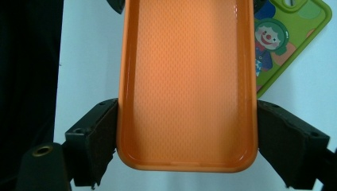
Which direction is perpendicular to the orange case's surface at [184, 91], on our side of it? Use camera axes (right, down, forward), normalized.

(0.01, -0.14, -0.99)

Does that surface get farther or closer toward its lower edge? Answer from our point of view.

Closer

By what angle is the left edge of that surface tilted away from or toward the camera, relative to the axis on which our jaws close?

0 deg

